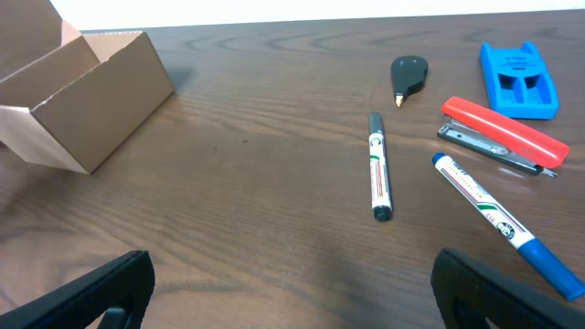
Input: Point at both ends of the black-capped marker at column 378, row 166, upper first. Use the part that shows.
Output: column 374, row 112 and column 383, row 221
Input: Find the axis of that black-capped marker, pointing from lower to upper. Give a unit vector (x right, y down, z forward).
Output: x=0.14, y=-0.72, z=0.68
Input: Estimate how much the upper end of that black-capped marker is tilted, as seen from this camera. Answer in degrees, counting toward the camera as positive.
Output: -45
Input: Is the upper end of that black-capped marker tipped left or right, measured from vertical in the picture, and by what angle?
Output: 5 degrees left
